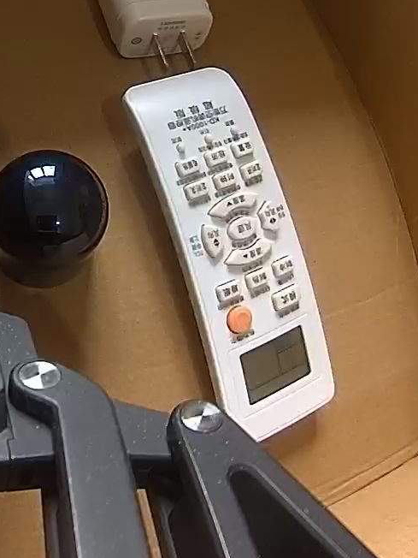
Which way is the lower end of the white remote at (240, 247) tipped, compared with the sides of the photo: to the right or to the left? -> Right.
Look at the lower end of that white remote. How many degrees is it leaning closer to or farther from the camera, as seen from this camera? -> 0 deg.
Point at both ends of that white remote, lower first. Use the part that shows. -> (283, 432) and (173, 68)
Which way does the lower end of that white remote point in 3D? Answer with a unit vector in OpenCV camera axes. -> [0.31, 0.95, 0.04]
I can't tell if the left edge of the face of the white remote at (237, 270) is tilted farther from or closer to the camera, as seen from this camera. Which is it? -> Closer.
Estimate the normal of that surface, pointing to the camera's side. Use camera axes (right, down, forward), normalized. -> [0.43, -0.10, -0.90]
